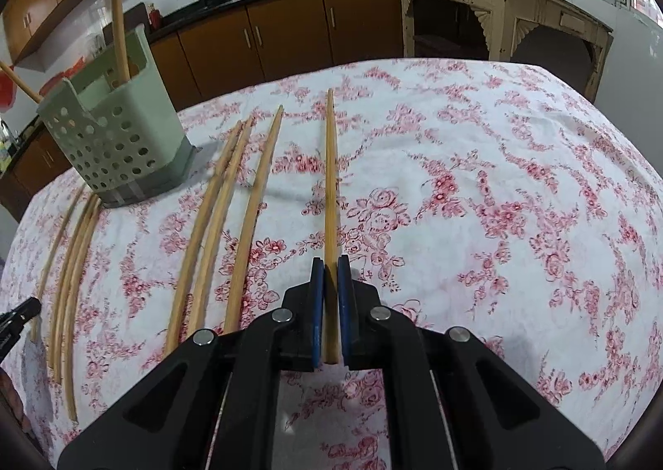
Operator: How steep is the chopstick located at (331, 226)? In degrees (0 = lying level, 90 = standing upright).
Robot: 2 degrees
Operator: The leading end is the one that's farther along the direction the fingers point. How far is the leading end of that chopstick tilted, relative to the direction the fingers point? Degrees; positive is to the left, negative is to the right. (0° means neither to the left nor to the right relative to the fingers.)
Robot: 0
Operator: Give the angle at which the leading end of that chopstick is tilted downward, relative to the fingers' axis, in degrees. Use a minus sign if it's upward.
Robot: -32
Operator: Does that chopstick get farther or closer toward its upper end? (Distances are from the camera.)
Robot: farther
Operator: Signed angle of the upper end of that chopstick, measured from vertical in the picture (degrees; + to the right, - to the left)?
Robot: 0
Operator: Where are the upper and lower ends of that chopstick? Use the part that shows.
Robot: (331, 88) and (331, 363)
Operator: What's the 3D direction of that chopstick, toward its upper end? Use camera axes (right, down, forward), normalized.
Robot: x=0.00, y=-0.82, z=0.58
